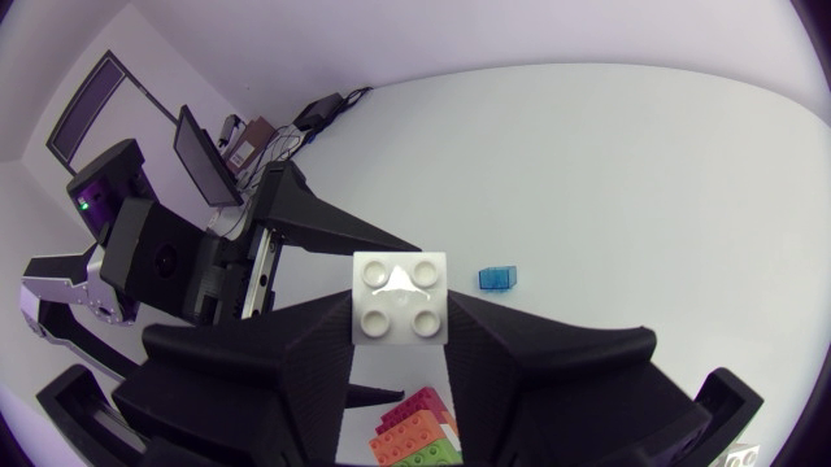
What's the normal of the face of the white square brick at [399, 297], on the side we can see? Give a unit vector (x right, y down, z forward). x=0.07, y=-0.24, z=-0.97
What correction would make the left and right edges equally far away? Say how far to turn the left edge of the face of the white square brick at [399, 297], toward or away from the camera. Turn it 1° away from the camera
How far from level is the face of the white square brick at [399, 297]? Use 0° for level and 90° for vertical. 42°
